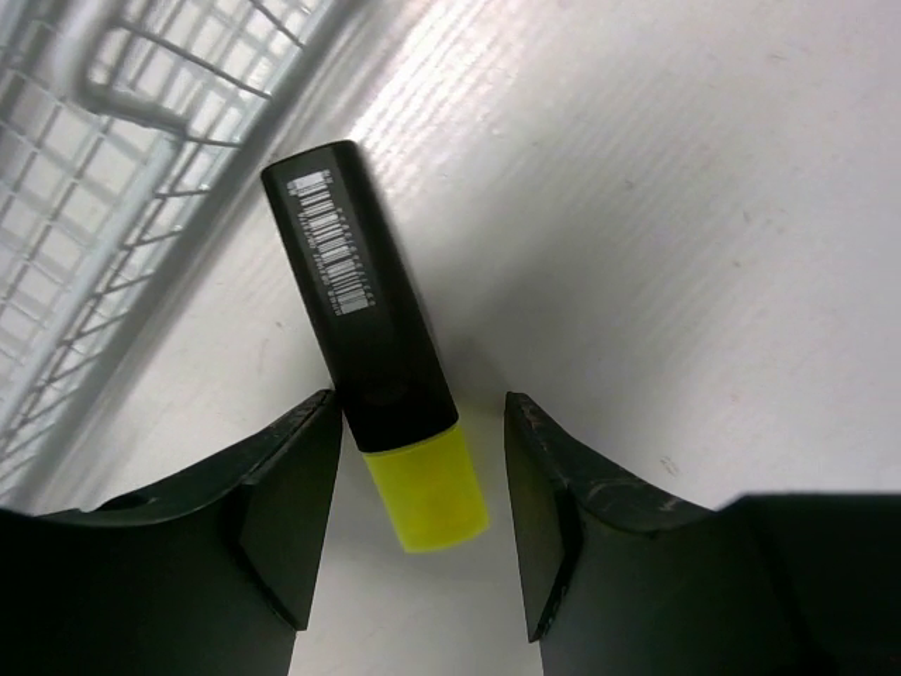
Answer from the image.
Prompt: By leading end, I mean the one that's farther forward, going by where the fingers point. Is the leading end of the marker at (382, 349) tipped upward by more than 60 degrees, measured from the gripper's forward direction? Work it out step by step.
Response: Ends: upper (309, 150); lower (455, 545)
Axis, lower to upper (right, down, forward): x=-0.32, y=-0.93, z=-0.18
Fingers: x=0.00, y=-0.77, z=0.64
Result: No.

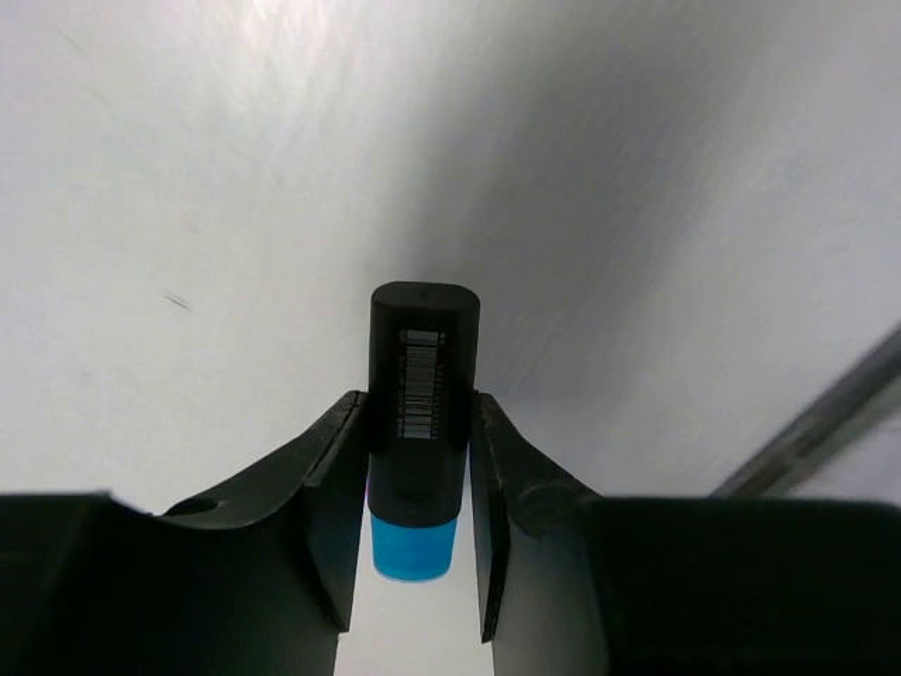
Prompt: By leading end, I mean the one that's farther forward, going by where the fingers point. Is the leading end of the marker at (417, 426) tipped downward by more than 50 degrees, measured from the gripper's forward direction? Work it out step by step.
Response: Ends: upper (422, 283); lower (412, 580)
Axis, lower to upper (right, down, forward): x=0.05, y=-0.92, z=-0.38
Fingers: x=0.00, y=-0.77, z=0.64
Result: No.

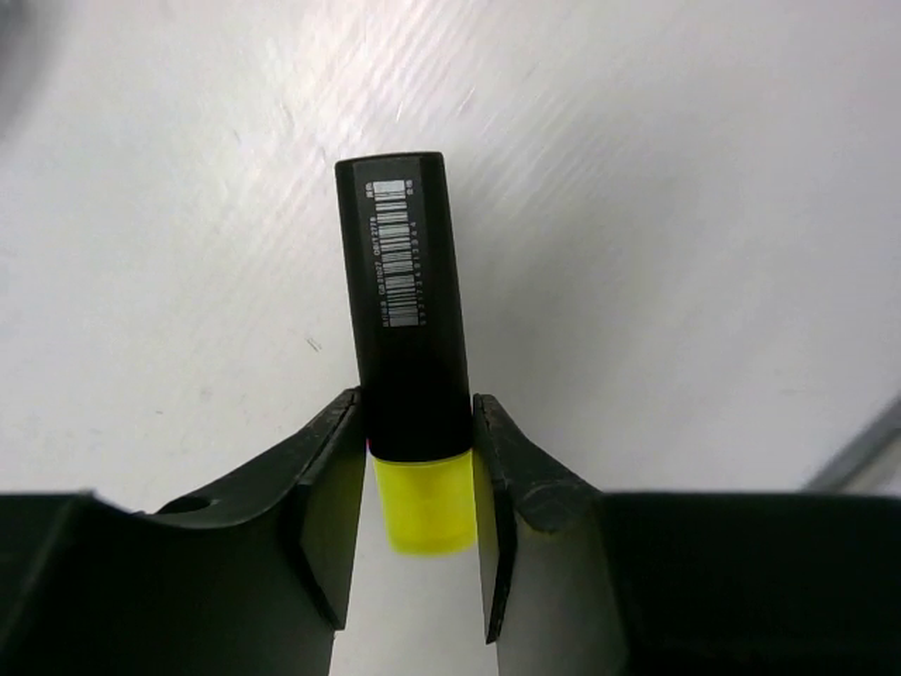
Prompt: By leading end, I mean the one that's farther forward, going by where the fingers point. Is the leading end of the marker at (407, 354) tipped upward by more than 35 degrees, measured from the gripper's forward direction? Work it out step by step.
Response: Ends: upper (378, 155); lower (435, 554)
Axis, lower to upper (right, down, forward): x=-0.12, y=-0.98, z=-0.17
Fingers: x=0.00, y=-0.77, z=0.64
Result: Yes.

